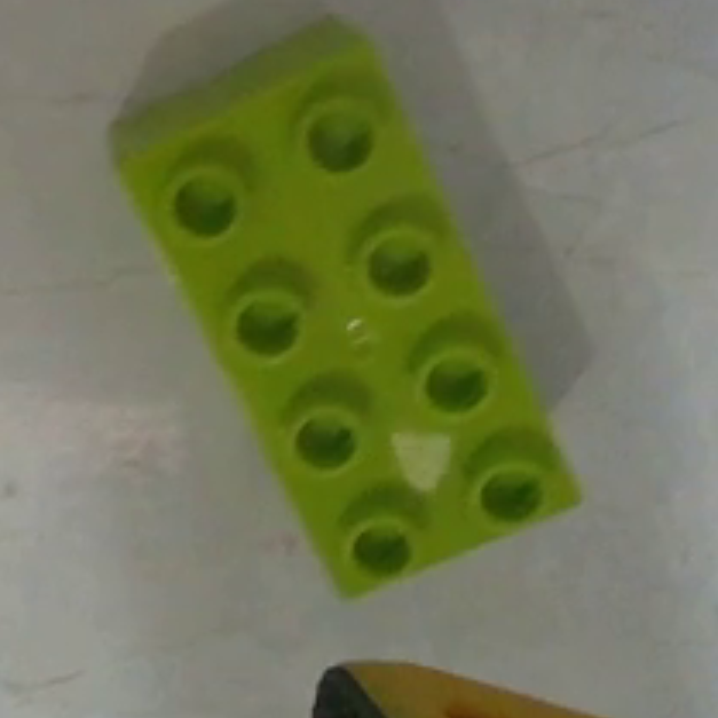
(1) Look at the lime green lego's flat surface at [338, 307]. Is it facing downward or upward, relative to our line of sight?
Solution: down
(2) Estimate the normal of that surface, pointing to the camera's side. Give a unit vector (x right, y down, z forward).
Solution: (0.19, 0.39, -0.90)
